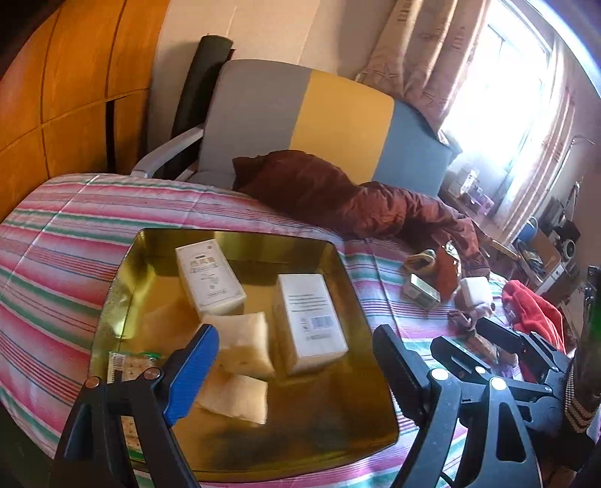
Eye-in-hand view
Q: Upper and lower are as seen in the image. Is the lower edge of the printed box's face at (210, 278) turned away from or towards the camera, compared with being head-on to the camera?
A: Towards
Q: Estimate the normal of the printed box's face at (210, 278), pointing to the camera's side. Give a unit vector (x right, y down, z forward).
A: [0.26, -0.75, -0.61]
